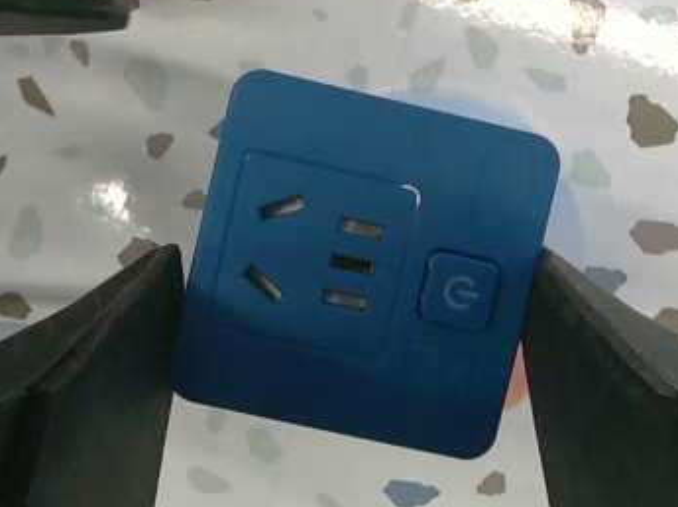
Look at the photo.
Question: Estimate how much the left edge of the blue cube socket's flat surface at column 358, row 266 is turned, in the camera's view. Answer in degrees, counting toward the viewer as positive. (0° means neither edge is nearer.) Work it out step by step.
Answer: Normal (right, down, forward): (0.00, 0.10, -0.99)
Result: 1

